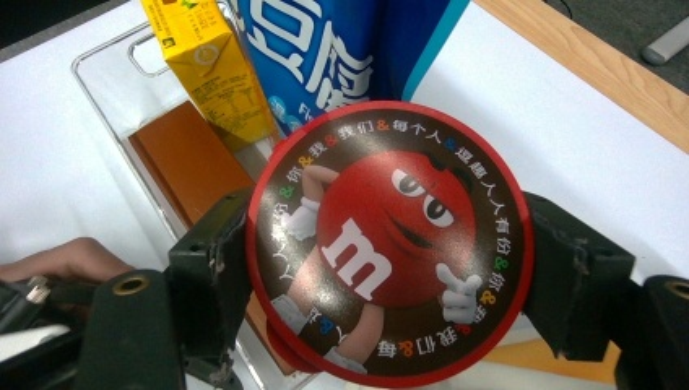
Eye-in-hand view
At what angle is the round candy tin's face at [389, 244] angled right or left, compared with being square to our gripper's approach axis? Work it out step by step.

Normal (right, down, forward): (-0.02, -0.18, -0.98)
Fingers: (-0.01, -0.31, 0.95)
Result: left by 2°

